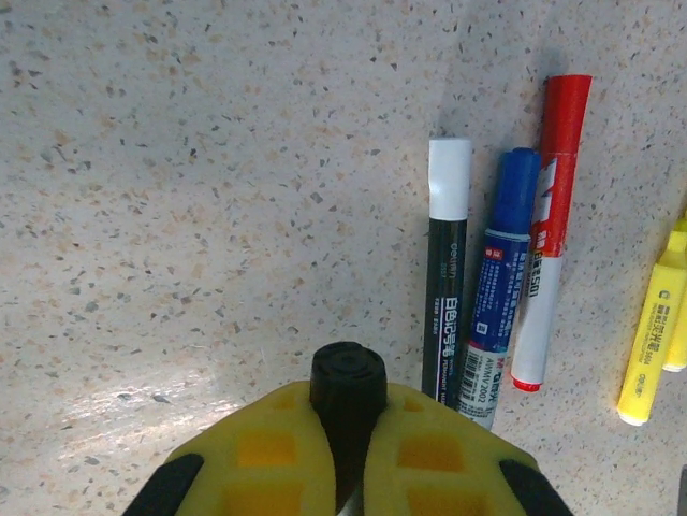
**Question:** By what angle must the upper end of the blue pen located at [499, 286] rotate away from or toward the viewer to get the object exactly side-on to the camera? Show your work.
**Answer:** Ends: upper [524, 148]; lower [472, 424]
Axis, lower to upper (right, down, forward): x=0.12, y=-0.98, z=-0.17
Result: Turn it away from the viewer by 11°.

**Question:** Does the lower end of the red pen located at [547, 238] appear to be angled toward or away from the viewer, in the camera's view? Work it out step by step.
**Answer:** Ends: lower [522, 390]; upper [572, 75]
Axis, upper to lower (right, down, forward): x=-0.02, y=0.96, z=0.27
Result: Away.

